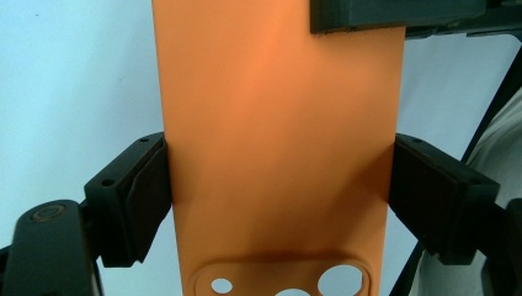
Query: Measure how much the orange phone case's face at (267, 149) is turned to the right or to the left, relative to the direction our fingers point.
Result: 1° right.
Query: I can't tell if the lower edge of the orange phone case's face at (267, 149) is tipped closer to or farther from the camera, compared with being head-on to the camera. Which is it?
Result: Farther.
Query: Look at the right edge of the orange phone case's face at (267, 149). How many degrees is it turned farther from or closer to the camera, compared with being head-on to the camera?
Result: 3° farther.
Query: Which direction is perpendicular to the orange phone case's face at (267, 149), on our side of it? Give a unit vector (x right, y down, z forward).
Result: (0.02, 0.23, -0.97)
